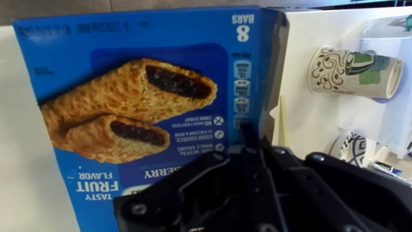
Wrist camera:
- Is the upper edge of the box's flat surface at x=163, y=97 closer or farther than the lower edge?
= Closer.
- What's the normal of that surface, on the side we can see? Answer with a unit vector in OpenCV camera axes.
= [0.02, 0.32, -0.95]
